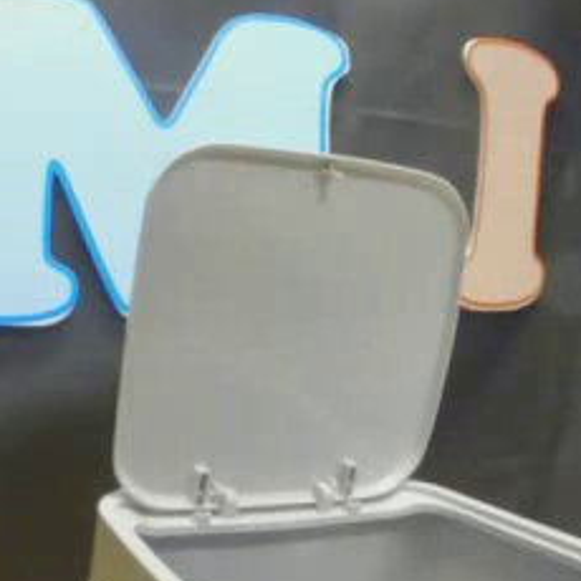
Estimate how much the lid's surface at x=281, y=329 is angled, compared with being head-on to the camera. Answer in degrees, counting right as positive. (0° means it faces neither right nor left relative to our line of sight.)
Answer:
29
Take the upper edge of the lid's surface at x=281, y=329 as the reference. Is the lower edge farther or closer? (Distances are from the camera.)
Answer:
Farther.
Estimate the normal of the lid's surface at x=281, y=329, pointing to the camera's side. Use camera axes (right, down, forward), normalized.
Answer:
(0.49, 0.12, -0.86)
